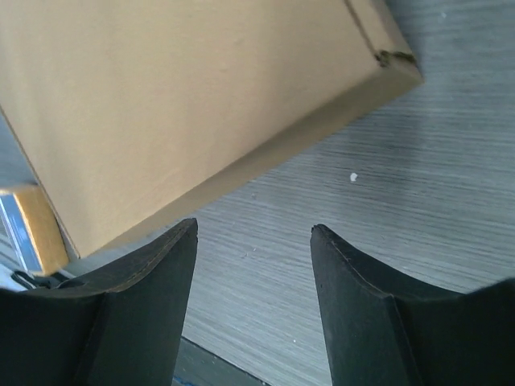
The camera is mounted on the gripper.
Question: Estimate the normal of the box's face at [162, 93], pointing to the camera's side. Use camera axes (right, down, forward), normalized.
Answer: [-0.53, 0.29, -0.80]

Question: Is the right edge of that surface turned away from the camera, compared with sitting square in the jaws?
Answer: no

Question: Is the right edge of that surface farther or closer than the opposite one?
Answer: closer

